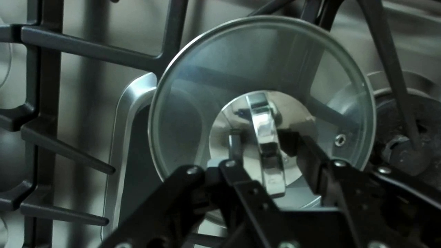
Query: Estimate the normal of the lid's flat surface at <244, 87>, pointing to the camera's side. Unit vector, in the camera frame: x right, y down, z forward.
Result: x=0.03, y=0.26, z=-0.97
